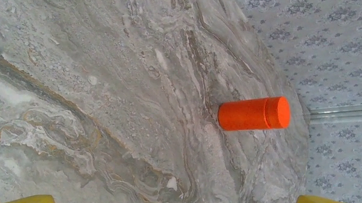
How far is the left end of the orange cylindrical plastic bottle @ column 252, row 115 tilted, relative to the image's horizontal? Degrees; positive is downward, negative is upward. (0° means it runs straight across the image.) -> 4
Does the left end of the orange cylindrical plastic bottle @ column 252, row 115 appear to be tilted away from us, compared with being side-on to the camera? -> Yep.
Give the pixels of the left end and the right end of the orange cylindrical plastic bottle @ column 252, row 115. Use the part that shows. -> column 218, row 117 and column 290, row 112
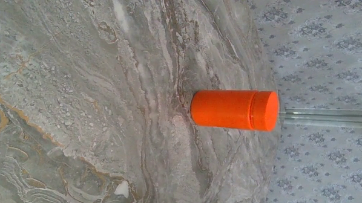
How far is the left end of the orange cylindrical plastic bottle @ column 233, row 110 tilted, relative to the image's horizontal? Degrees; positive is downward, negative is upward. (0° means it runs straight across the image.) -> -3
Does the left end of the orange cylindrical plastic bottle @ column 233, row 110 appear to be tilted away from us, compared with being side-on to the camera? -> Yep.
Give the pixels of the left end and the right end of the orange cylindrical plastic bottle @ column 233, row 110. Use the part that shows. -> column 191, row 108 and column 278, row 112
